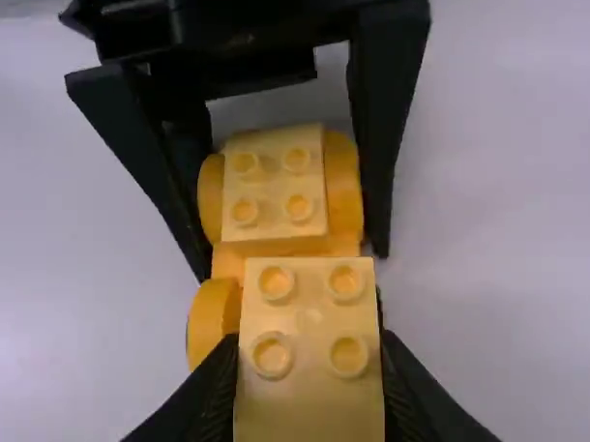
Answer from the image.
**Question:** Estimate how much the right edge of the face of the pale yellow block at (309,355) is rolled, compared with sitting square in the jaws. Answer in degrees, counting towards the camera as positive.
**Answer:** 2

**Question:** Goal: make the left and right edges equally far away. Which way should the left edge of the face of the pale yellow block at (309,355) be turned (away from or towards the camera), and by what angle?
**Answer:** turn it 3° towards the camera

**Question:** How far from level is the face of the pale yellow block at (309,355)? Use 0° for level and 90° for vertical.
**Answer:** 5°

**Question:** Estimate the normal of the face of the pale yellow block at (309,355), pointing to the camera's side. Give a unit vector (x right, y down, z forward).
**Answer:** (-0.09, -0.40, -0.91)

